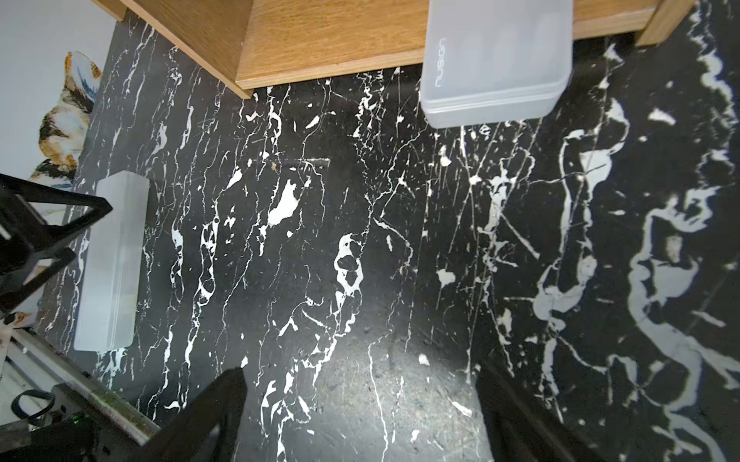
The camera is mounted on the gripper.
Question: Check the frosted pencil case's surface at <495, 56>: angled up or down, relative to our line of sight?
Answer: up

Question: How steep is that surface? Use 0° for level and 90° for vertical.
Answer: 1 deg

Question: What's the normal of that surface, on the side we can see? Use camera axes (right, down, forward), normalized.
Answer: [-0.37, -0.17, -0.91]

